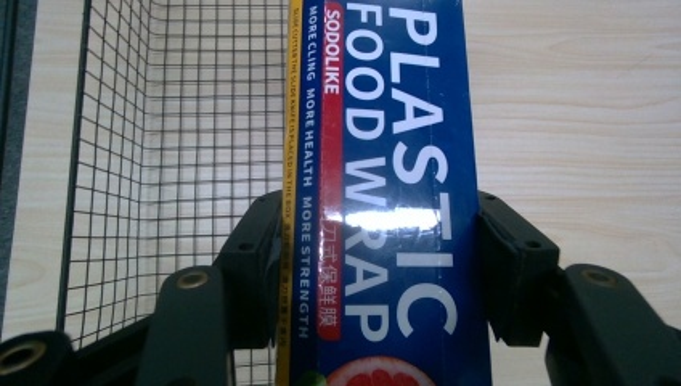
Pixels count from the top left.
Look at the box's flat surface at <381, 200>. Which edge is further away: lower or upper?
The upper edge
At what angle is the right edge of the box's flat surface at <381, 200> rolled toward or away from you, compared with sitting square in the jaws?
6° away from me
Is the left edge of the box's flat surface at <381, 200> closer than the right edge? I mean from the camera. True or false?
True
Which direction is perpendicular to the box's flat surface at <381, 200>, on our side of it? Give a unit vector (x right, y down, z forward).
[0.11, -0.25, -0.96]
